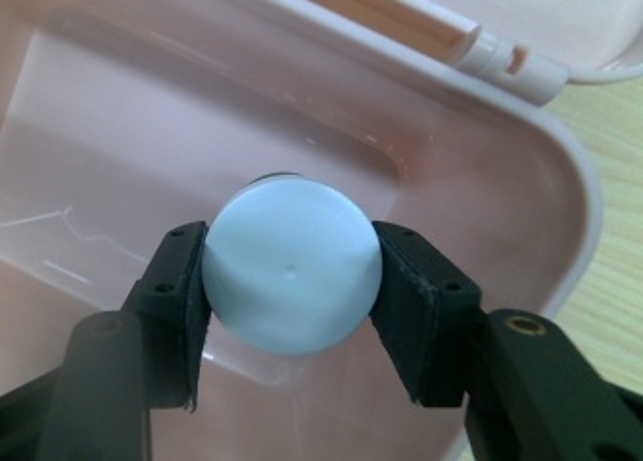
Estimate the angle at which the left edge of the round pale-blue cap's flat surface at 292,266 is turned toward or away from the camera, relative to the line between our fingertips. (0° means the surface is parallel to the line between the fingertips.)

Away from the camera by 2°.

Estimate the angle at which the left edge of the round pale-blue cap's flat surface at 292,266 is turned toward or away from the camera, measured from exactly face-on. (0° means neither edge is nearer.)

Toward the camera by 4°.

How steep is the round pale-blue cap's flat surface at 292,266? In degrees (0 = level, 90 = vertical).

10°.

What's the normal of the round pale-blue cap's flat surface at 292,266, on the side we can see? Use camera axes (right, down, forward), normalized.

(0.13, 0.02, -0.99)

